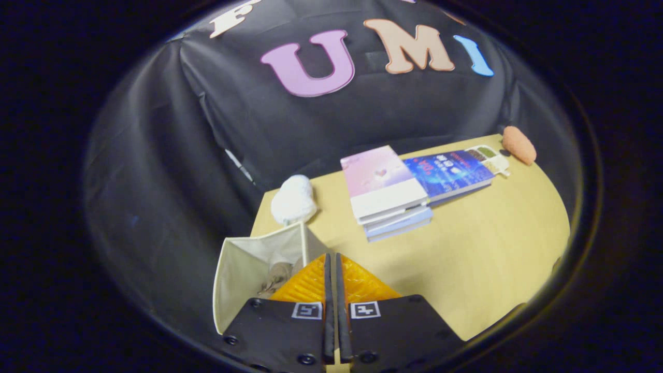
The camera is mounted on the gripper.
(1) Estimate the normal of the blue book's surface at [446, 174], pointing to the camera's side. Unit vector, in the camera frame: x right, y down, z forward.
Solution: (-0.21, -0.73, -0.64)
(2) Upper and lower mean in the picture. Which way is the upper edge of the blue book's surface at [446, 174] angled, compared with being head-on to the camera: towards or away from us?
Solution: away from us
